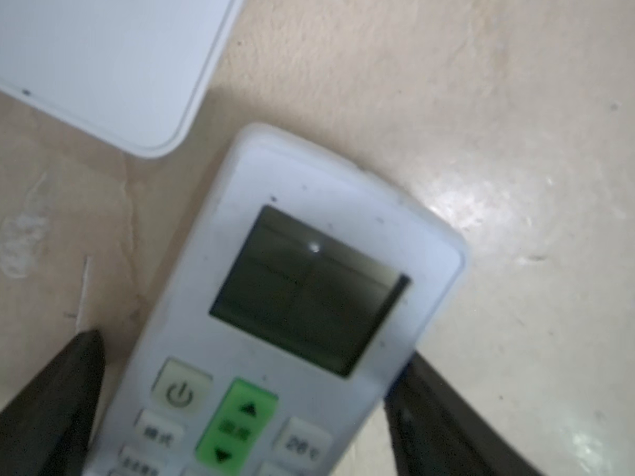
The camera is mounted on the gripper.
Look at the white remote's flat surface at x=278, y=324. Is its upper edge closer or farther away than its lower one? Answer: closer
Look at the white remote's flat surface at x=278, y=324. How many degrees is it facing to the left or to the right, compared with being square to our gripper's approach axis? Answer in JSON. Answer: {"direction": "none", "degrees": 0}
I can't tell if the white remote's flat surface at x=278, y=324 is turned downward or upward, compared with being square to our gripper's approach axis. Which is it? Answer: up
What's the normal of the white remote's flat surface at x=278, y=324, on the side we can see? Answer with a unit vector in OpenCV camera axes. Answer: x=0.22, y=0.39, z=-0.89
